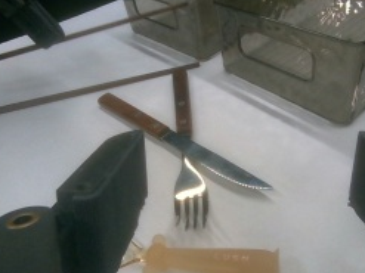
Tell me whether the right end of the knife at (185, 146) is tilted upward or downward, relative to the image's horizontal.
Down
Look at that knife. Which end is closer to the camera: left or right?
Right
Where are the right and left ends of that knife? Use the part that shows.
(267, 194) and (100, 96)
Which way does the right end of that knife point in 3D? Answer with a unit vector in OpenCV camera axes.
[0.69, 0.40, -0.60]
